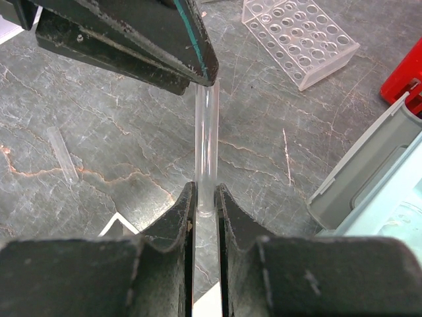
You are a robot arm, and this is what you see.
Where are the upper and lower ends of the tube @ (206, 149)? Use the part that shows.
(208, 80) and (205, 216)
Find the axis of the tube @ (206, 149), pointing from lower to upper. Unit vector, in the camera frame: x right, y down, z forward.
(0.02, -1.00, -0.07)
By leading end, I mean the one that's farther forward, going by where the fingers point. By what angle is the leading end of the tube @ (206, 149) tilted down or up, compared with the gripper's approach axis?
44° up.
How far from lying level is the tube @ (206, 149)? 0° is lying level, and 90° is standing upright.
22°.
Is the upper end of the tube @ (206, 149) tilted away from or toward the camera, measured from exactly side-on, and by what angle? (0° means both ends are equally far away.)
2° toward the camera.
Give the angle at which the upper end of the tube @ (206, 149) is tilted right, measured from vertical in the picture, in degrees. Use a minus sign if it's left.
1
